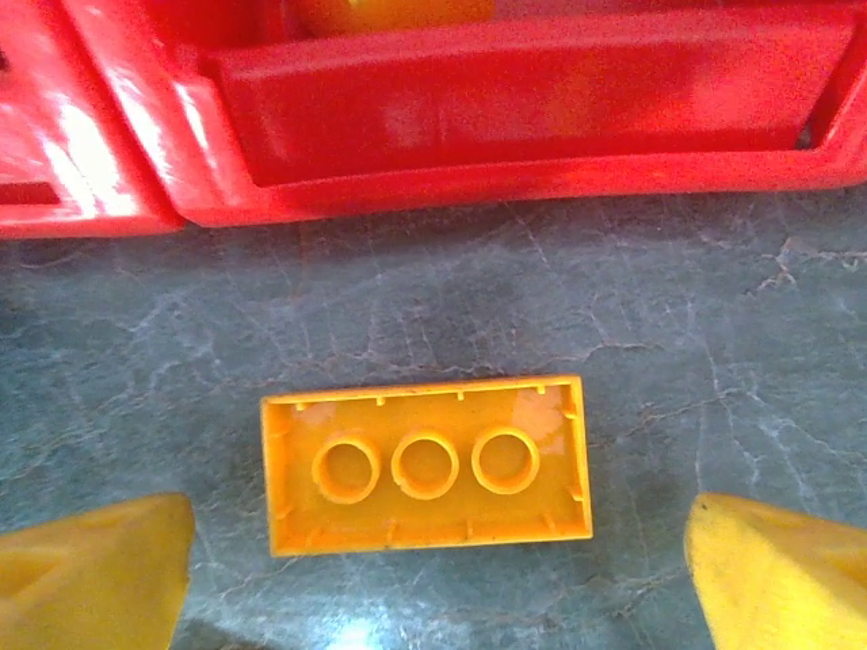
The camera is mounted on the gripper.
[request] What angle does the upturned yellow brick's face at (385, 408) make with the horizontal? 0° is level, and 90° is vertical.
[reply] 1 deg
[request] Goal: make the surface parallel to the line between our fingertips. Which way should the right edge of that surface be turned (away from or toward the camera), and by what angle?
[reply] turn it away from the camera by 1 deg
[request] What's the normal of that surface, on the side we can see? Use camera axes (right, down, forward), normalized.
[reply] [-0.03, -0.02, -1.00]
